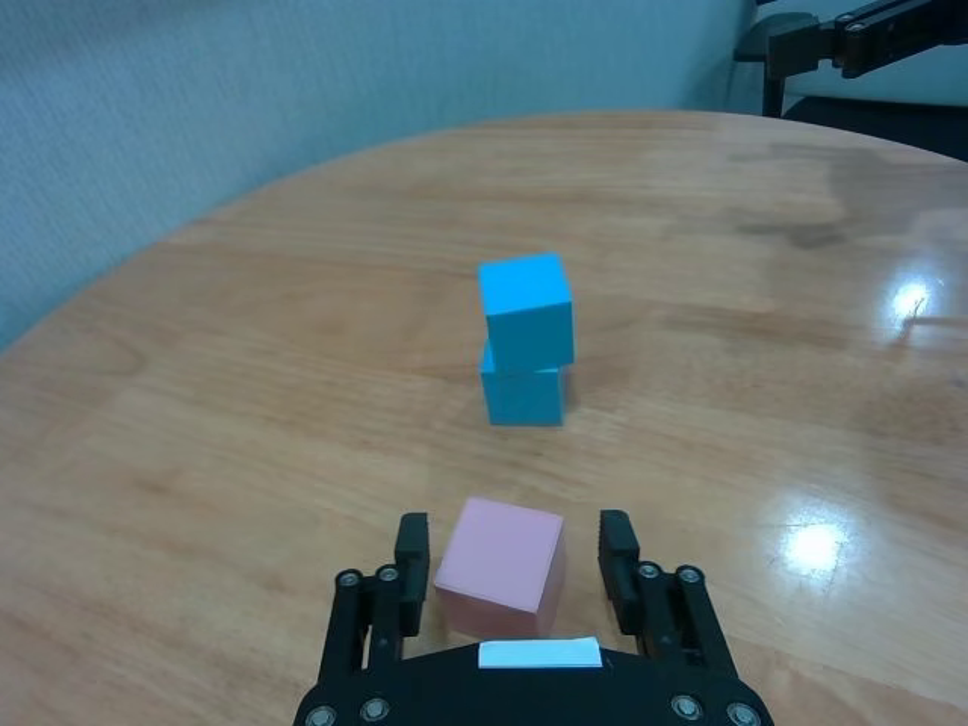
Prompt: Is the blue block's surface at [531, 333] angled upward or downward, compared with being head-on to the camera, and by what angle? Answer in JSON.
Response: {"direction": "down", "degrees": 39}

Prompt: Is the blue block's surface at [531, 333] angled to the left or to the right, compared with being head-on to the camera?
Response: Right

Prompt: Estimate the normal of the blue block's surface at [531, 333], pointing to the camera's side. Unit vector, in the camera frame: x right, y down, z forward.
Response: (0.10, 0.66, -0.74)

